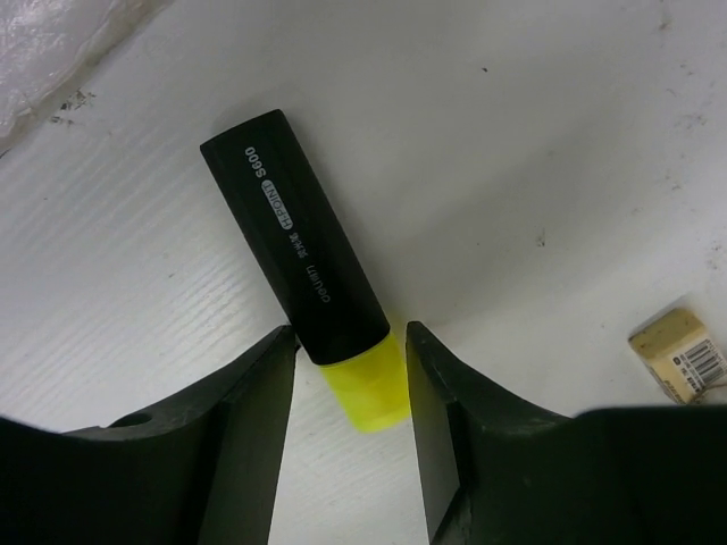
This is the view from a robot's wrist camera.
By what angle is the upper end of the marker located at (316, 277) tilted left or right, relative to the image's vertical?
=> 27° left
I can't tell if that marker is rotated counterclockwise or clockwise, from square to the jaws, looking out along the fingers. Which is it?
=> counterclockwise
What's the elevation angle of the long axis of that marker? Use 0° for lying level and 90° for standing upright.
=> 5°
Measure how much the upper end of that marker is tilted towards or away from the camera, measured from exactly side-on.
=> 20° towards
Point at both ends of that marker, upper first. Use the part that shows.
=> (240, 124) and (390, 425)
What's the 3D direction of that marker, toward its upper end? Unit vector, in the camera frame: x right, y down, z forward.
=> (-0.39, -0.86, -0.34)
